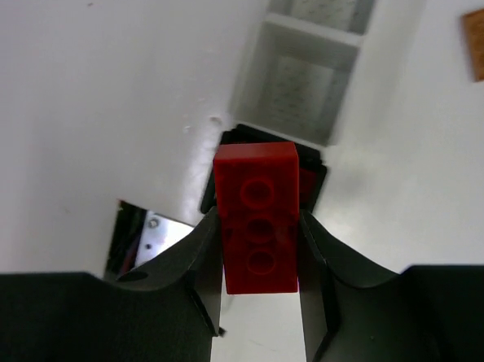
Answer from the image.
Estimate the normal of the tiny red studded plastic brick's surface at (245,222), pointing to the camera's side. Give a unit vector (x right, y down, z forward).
[-0.07, 0.35, -0.93]

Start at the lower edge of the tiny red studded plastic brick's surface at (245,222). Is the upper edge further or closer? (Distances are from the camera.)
closer

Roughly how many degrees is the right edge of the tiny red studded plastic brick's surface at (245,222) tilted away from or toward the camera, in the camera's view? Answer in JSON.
{"direction": "toward", "degrees": 3}

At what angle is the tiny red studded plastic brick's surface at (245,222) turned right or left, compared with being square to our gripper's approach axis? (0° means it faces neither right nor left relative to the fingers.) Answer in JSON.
{"direction": "none", "degrees": 0}

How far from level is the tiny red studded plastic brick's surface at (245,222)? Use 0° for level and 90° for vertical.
15 degrees

